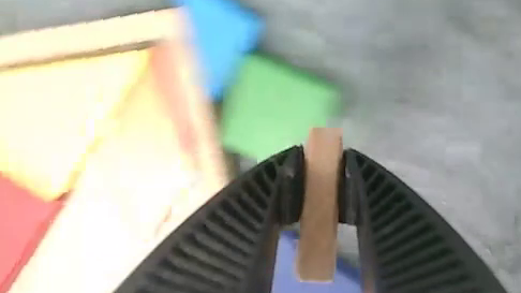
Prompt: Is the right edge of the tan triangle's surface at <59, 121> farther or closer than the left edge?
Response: Closer.

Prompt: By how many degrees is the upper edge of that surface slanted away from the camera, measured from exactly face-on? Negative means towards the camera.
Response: -16

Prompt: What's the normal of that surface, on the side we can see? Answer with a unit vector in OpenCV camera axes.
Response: x=-0.22, y=0.29, z=-0.93

